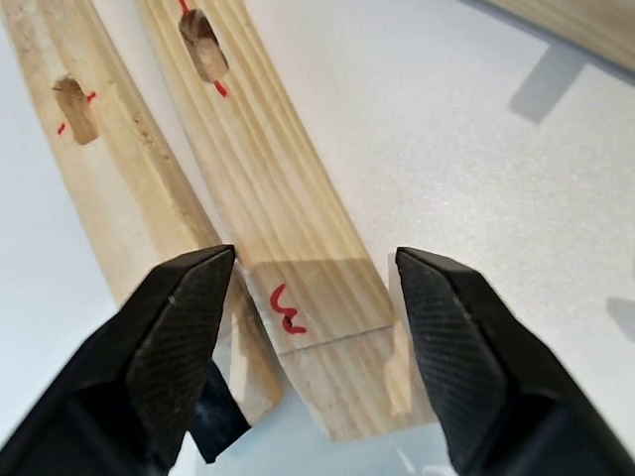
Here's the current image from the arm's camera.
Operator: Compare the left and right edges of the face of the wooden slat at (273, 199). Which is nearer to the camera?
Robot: Right.
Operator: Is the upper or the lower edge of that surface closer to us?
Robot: Lower.
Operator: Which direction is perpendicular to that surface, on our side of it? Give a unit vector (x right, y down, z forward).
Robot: x=-0.11, y=-0.14, z=-0.98
